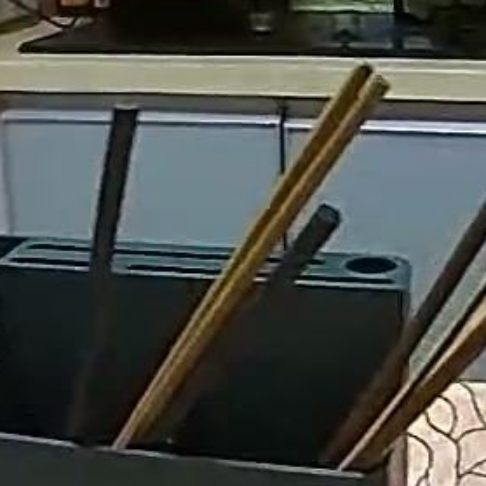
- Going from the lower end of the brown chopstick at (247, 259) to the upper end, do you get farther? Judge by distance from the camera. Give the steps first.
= Ends: upper (375, 70); lower (119, 449)
Axis, lower to upper (right, down, forward): (0.52, -0.78, -0.34)
Result: no
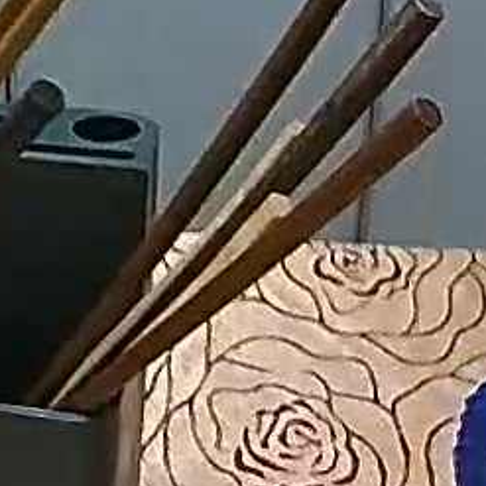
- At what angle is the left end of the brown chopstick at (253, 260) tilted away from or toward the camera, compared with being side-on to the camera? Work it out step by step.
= Ends: left (65, 411); right (434, 101)
Axis, right to left (right, down, forward): (-0.57, 0.49, 0.66)
Result: 43° away from the camera
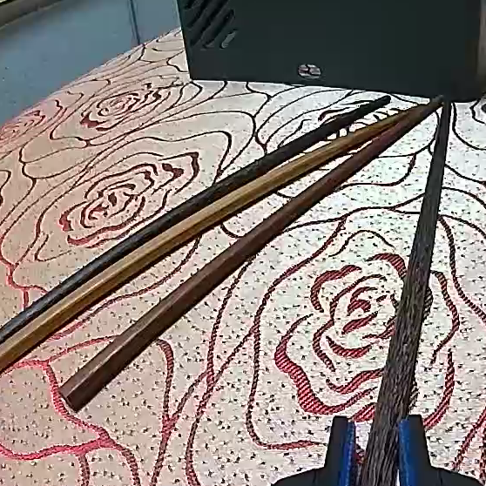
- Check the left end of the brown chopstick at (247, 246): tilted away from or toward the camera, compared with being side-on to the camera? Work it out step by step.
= Ends: left (65, 403); right (442, 102)
Axis, right to left (right, down, forward): (-0.66, 0.52, -0.54)
Result: toward the camera
